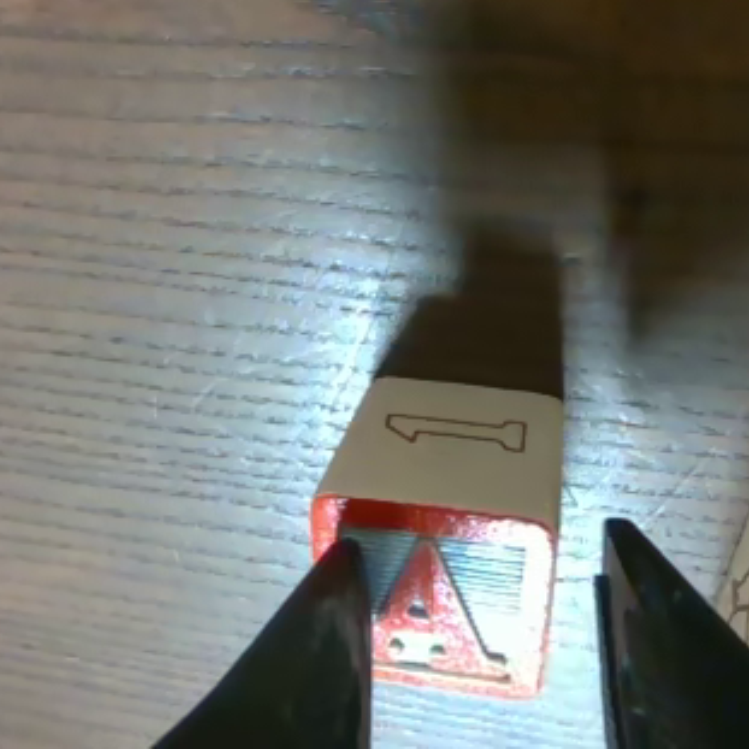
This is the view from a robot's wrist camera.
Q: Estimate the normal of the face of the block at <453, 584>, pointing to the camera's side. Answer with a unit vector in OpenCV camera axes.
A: (-0.20, 0.41, -0.89)
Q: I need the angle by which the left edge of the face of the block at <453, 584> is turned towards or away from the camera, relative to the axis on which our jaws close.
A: Away by 6°
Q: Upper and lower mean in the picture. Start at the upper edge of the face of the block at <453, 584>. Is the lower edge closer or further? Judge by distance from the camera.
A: Further
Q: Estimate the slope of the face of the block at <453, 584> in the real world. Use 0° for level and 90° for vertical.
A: 3°
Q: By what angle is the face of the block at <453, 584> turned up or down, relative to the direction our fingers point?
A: Up by 5°
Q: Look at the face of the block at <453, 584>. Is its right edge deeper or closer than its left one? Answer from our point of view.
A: Closer
